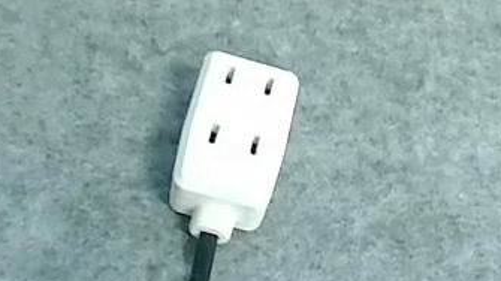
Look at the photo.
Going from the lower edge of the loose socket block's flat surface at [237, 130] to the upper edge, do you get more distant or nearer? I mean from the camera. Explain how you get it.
Normal (right, down, forward): x=0.17, y=-0.54, z=-0.82
Result: more distant
